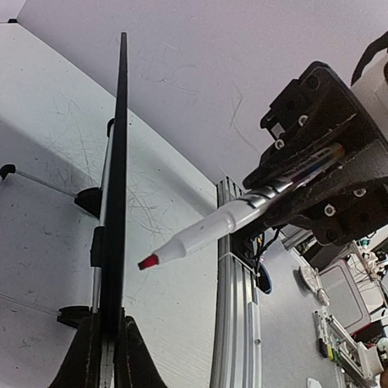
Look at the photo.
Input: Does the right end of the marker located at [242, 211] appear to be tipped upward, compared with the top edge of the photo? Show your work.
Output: Ends: right [342, 146]; left [138, 266]
Result: Yes.
